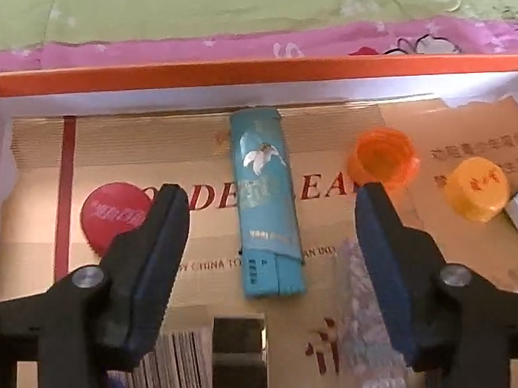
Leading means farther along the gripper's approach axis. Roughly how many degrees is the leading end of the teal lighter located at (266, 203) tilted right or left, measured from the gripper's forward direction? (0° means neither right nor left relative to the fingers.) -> 7° left
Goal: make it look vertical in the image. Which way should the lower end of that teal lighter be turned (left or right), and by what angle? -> turn it 7° left
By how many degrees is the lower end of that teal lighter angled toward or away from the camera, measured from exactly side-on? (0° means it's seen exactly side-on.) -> 26° toward the camera
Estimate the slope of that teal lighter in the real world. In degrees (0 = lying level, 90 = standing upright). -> 3°
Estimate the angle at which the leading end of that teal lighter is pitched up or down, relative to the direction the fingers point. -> 34° up
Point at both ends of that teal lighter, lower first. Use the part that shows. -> (277, 297) and (255, 108)
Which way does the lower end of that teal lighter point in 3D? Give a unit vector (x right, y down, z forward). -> [0.09, 0.89, -0.44]
